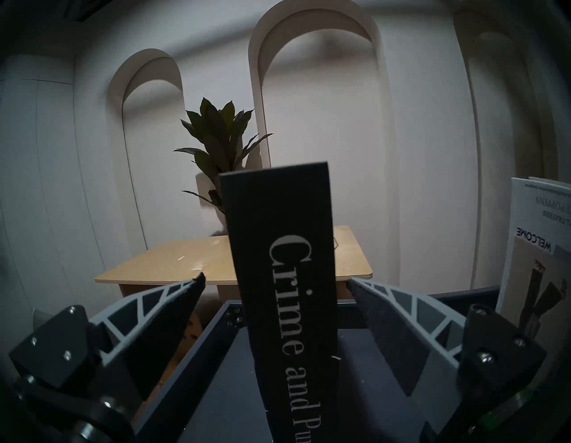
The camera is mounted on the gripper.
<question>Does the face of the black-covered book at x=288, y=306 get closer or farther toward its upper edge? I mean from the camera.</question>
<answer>Closer</answer>
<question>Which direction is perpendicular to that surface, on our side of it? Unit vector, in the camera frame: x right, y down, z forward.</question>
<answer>[0.04, 0.21, -0.98]</answer>
